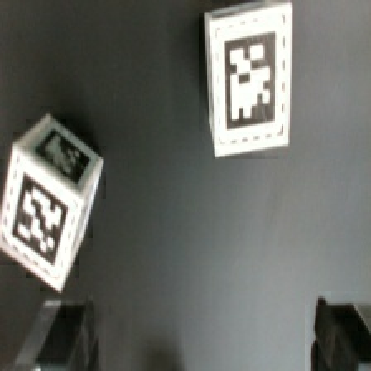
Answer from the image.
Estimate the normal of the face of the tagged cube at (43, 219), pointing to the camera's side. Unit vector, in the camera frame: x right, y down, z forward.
[0.01, 0.38, -0.93]
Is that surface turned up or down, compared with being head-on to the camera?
Down.
